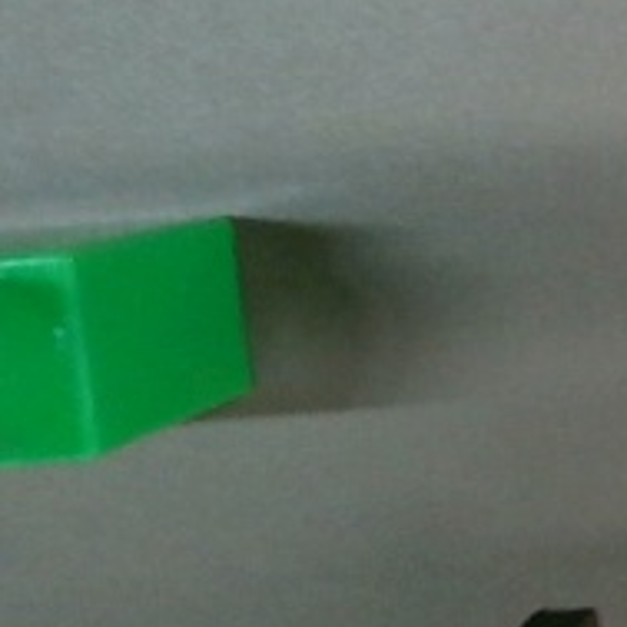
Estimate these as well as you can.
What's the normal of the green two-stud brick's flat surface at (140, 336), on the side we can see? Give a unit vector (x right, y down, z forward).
[0.87, -0.06, -0.50]

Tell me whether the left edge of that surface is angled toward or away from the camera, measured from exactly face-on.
Toward

